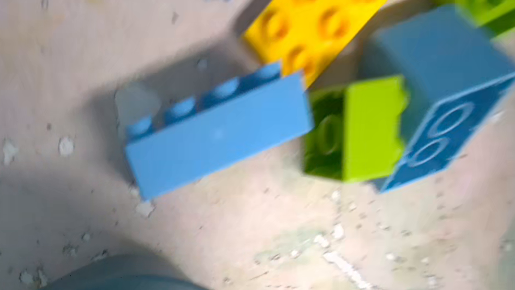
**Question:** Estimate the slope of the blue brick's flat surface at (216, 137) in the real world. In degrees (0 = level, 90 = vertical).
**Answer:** 2°.

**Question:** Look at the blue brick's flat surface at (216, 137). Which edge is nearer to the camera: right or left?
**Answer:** Left.

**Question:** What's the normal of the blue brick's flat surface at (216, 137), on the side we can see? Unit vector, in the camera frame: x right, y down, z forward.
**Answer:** (0.39, 0.03, -0.92)

